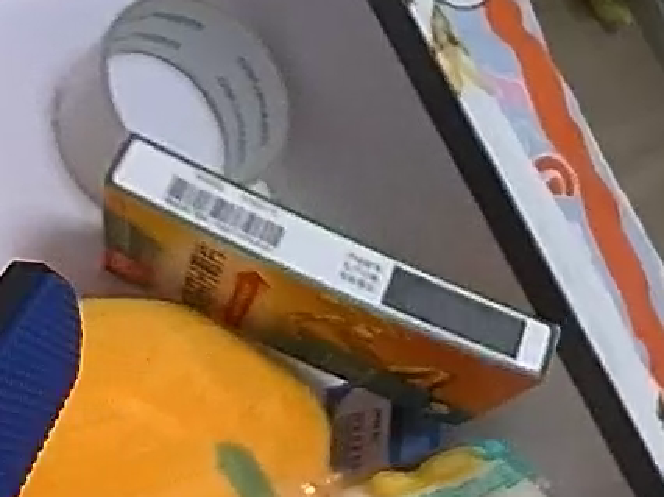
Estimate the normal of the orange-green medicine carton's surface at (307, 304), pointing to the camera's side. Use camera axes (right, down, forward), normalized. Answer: (-0.32, 0.80, -0.50)
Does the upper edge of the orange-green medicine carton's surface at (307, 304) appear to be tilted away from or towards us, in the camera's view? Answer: Towards.
